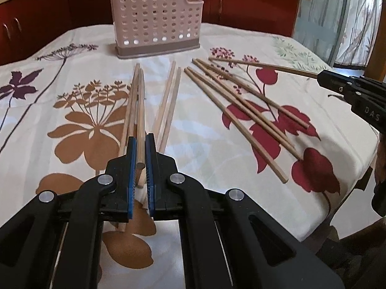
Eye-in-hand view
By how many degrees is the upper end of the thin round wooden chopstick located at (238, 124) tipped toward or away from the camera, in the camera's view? away from the camera by 27 degrees
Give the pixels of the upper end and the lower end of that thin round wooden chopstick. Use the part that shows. (184, 69) and (286, 182)
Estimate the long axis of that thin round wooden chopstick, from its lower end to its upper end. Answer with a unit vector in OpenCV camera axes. (-0.51, -0.74, 0.45)
